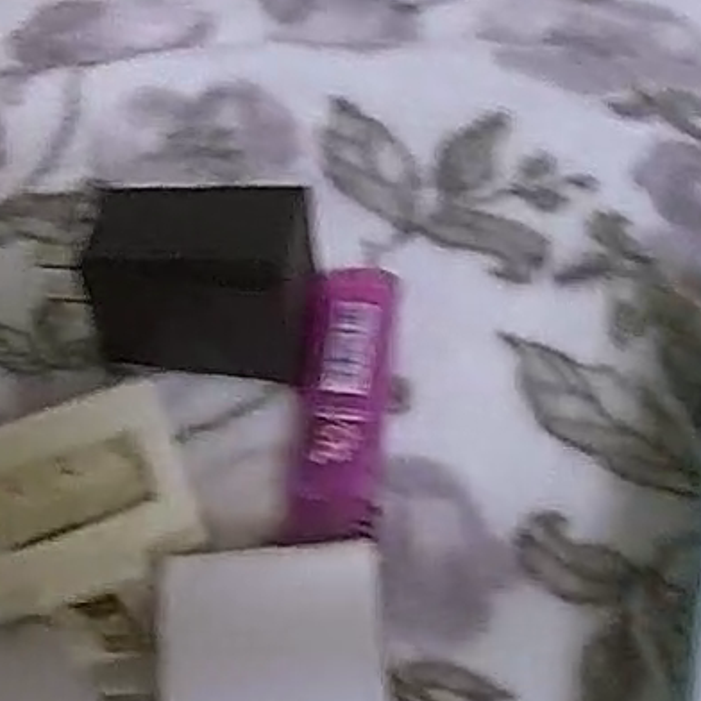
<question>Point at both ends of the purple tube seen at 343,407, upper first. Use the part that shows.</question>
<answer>363,266 and 324,548</answer>
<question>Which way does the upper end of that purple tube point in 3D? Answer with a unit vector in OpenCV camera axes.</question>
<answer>(0.11, -0.79, 0.60)</answer>
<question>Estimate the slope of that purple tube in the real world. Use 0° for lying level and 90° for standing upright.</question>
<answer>0°</answer>
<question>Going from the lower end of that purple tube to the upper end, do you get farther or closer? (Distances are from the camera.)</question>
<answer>farther</answer>
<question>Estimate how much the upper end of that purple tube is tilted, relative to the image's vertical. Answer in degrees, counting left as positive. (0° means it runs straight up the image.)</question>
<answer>-8</answer>
